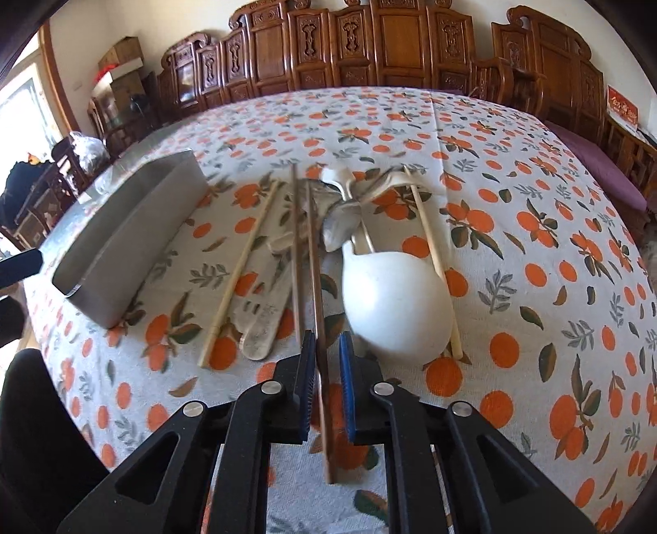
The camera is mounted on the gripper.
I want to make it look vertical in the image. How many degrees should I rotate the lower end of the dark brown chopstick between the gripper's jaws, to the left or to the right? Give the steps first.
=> Ends: lower (331, 483); upper (310, 180)
Result: Turn it to the left by 4°
